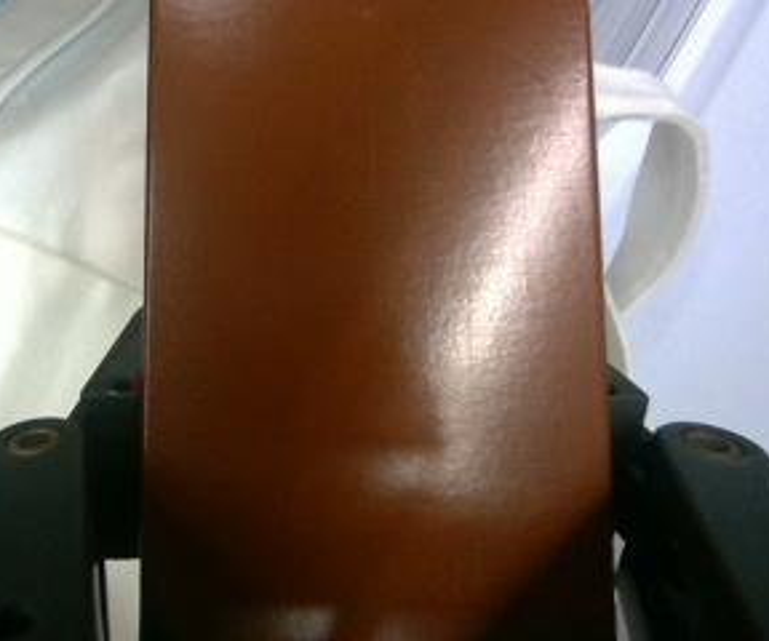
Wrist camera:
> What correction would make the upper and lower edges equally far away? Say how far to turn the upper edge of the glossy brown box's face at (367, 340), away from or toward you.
Turn it toward me by 2°
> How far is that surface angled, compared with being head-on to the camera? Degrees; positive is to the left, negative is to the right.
-8
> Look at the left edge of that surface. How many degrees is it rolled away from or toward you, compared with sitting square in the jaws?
Away by 1°
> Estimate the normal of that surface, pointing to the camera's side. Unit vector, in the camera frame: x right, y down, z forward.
x=0.16, y=-0.07, z=-0.98
